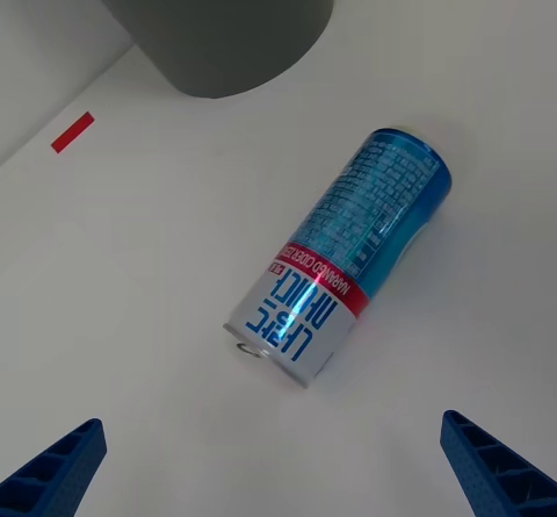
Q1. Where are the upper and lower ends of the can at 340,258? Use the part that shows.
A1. 422,141 and 263,366

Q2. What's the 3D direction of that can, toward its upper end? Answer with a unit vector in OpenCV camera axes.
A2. [0.58, -0.79, 0.21]

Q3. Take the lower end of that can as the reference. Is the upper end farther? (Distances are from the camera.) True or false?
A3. True

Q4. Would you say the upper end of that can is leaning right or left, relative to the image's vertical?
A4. Right

